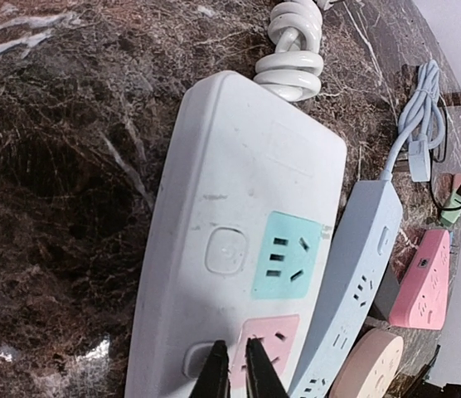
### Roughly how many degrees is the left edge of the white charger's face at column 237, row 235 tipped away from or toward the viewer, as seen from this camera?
37 degrees toward the viewer

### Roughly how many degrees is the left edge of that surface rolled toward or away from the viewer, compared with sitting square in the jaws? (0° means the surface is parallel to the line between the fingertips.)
36 degrees toward the viewer

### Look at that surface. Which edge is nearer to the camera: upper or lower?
the upper edge

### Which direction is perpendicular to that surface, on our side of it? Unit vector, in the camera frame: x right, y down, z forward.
(0.57, 0.07, -0.82)

